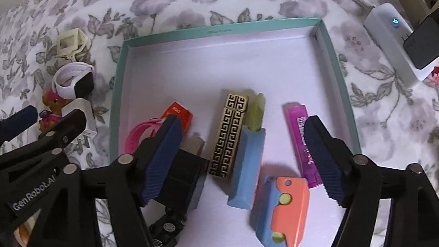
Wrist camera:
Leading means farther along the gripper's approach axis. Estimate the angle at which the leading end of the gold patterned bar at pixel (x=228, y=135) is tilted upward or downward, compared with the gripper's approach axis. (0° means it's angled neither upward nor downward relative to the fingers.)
48° up
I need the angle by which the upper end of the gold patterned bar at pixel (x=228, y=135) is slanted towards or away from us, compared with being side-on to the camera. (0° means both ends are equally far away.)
6° away
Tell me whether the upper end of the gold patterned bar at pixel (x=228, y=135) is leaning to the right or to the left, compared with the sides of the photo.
right
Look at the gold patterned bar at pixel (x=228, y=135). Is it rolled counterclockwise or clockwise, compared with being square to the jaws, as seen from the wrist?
CW
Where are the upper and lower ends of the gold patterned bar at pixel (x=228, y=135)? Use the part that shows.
(x=238, y=93) and (x=218, y=177)
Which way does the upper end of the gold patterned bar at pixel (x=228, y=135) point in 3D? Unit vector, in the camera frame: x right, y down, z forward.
(0.25, -0.96, 0.15)
